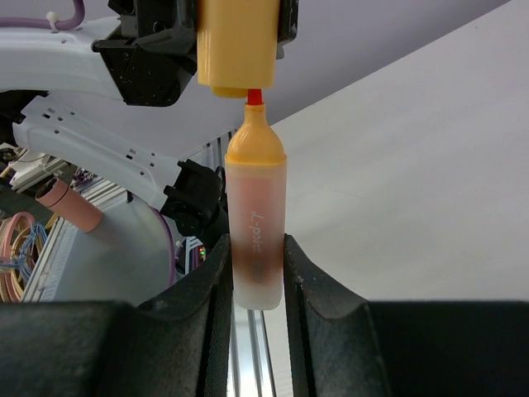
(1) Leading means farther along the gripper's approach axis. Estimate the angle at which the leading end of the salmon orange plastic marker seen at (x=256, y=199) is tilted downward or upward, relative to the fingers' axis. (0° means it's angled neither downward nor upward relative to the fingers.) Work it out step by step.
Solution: Ends: upper (x=253, y=89); lower (x=259, y=309)
Axis, lower to upper (right, down, forward): [-0.02, -0.92, -0.40]
Fingers: [-0.01, -0.76, 0.65]
Result: 64° up
